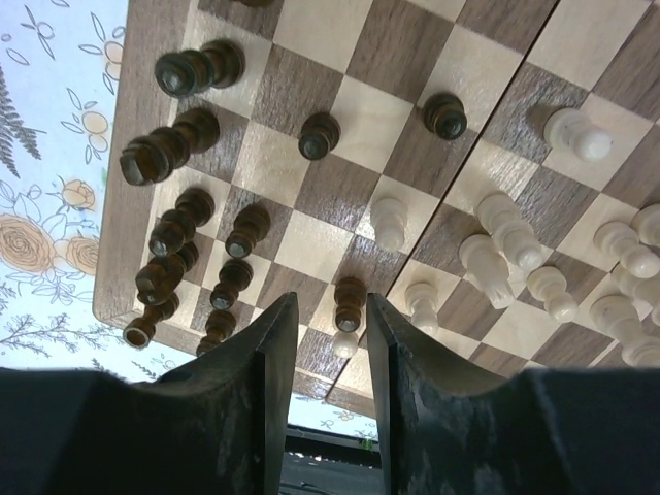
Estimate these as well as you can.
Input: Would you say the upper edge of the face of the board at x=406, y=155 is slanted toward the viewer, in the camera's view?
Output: yes
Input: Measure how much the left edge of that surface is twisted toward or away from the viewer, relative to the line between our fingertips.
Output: 5° away from the viewer
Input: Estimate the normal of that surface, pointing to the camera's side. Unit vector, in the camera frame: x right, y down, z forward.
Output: [-0.10, 0.48, -0.87]
